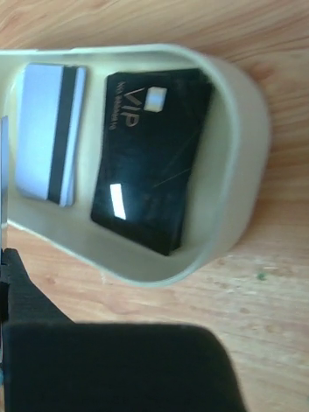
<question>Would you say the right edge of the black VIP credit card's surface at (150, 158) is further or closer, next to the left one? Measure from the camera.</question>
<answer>Closer.</answer>
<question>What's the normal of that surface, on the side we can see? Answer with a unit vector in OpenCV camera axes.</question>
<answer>[-0.53, 0.13, -0.84]</answer>
